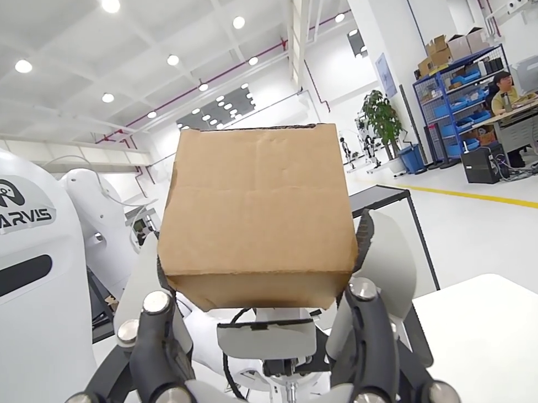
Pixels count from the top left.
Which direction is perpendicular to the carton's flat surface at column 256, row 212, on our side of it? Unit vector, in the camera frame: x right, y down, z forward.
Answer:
x=-0.04, y=-0.51, z=-0.86
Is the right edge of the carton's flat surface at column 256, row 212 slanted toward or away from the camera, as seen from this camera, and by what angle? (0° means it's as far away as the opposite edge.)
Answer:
toward by 6°
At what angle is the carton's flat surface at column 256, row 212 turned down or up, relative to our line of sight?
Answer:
up by 29°
